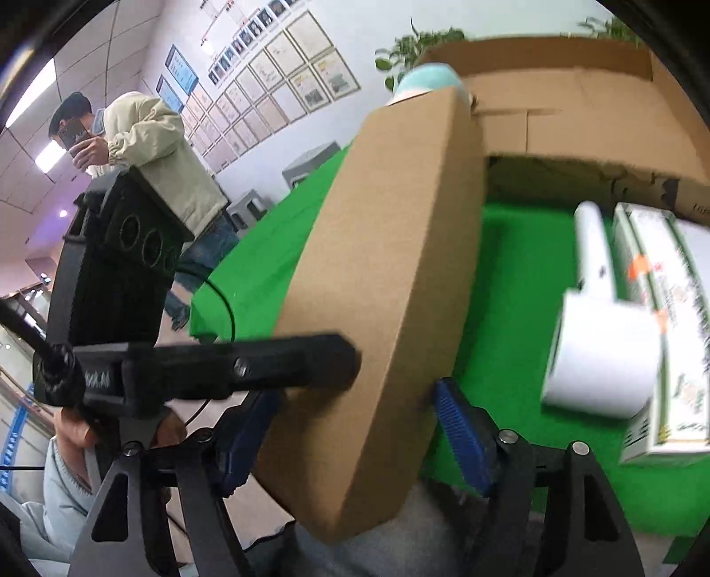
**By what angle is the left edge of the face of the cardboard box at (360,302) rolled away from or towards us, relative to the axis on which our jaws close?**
Away by 35°

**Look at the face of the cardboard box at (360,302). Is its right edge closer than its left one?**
Yes

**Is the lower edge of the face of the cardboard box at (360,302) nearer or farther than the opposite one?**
Nearer

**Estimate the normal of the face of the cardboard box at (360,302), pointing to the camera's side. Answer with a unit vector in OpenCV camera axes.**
x=-0.57, y=-0.41, z=-0.71

